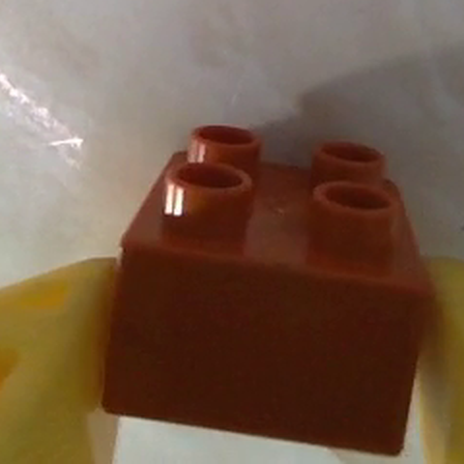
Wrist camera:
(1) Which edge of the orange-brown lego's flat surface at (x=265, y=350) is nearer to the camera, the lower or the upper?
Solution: The upper edge
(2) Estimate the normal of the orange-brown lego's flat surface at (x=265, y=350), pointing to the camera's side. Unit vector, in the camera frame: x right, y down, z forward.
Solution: [-0.11, 0.36, -0.93]
